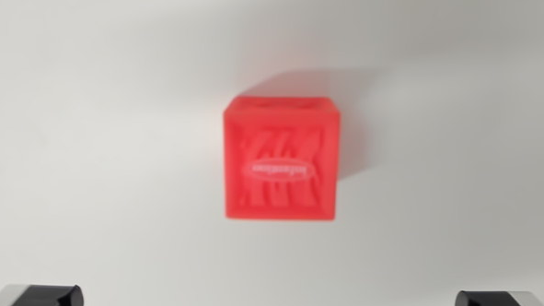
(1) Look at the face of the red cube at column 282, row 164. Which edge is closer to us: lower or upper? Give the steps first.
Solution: Normal (right, down, forward): [-0.01, 0.20, -0.98]
Result: the upper edge
